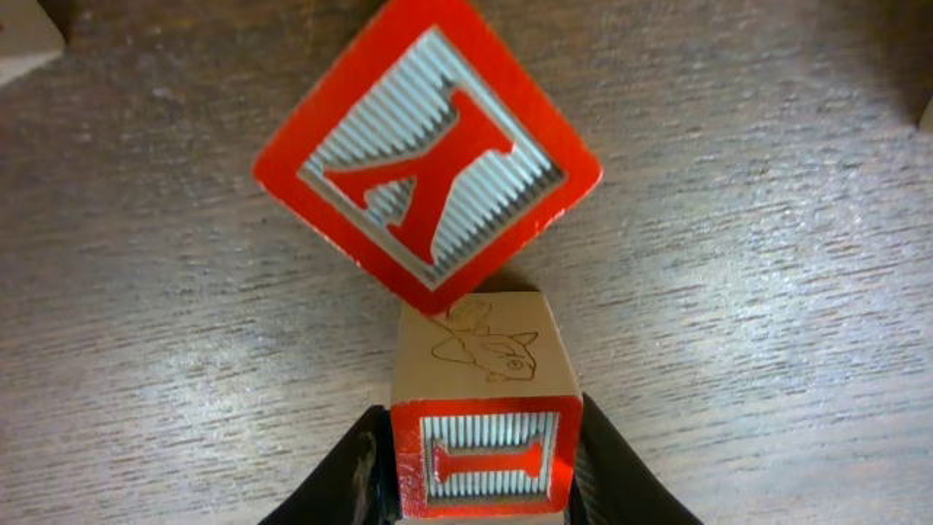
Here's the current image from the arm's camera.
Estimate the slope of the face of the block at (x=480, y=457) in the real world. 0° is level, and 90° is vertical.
6 degrees.
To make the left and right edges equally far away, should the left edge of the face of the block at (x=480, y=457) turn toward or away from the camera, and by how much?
Turn it 4 degrees away from the camera.
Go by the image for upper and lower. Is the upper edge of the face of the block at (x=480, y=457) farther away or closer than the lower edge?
Closer.
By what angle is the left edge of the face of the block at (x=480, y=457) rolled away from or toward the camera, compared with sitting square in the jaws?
2 degrees toward.
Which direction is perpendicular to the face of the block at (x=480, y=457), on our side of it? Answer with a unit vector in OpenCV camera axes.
[0.03, 0.40, -0.92]
